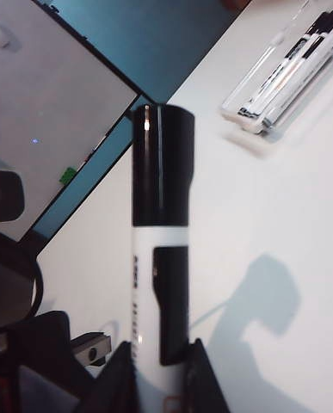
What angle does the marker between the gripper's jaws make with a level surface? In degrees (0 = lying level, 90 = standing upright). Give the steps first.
Ends: upper (165, 105); lower (155, 412)
Axis, lower to upper (right, down, forward): (0.03, -1.00, 0.02)
Up: (-0.73, -0.56, -0.39)
Result: 32 deg.
